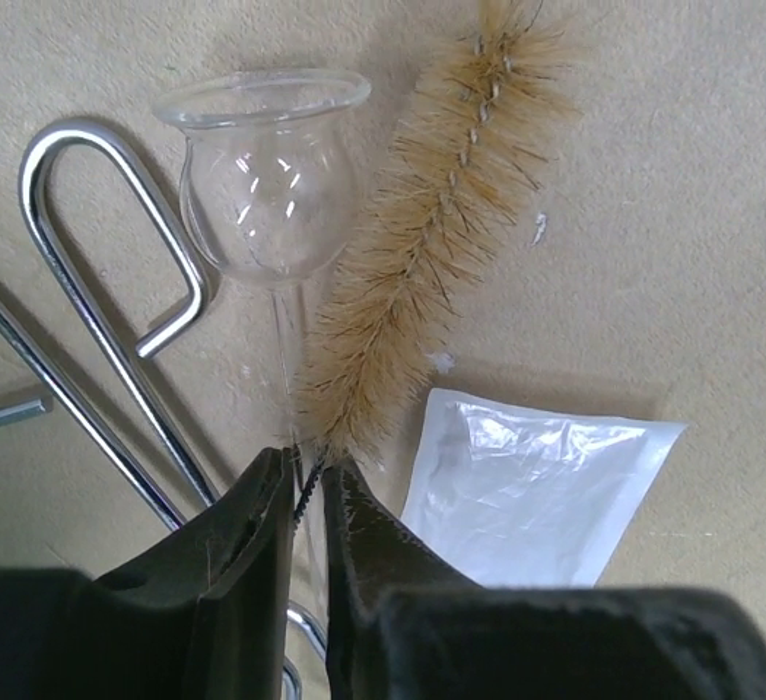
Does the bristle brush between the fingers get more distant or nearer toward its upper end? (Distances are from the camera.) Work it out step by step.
Ends: upper [528, 1]; lower [327, 463]
Axis, lower to upper (right, down, forward): [0.37, -0.84, -0.41]
Result: Nearer.
